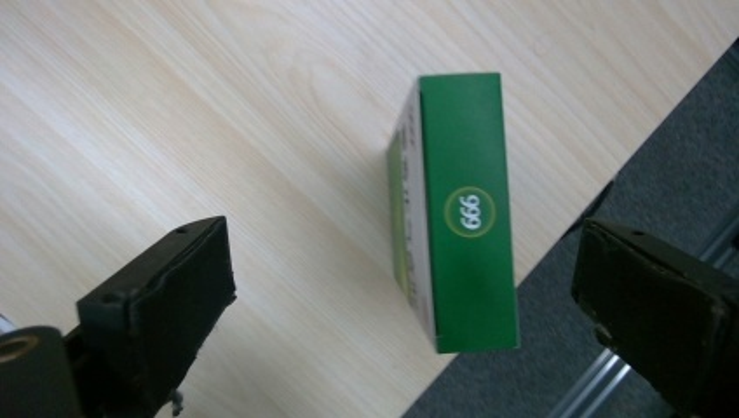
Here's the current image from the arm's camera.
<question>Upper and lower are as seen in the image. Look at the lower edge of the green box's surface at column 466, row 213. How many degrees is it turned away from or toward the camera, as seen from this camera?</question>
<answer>0°</answer>
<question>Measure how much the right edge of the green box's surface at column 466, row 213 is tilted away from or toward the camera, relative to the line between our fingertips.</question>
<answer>3° away</answer>
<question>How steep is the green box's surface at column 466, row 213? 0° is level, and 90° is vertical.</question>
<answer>2°</answer>
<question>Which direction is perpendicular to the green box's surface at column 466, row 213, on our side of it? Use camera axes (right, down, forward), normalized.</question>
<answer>[0.07, -0.01, -1.00]</answer>
